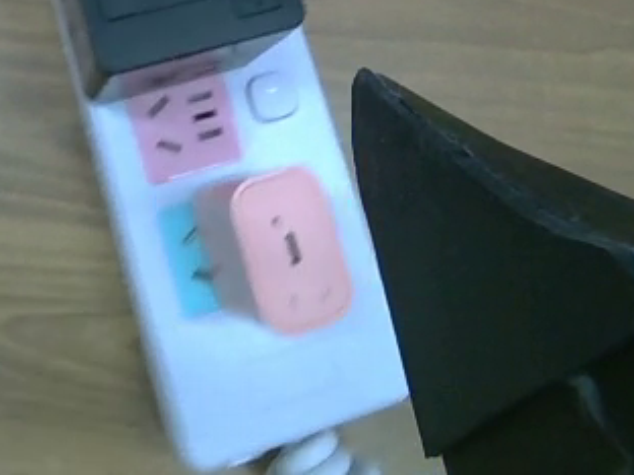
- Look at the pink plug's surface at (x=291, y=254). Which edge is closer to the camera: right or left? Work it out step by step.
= Normal (right, down, forward): x=0.36, y=0.03, z=-0.93
Result: Left
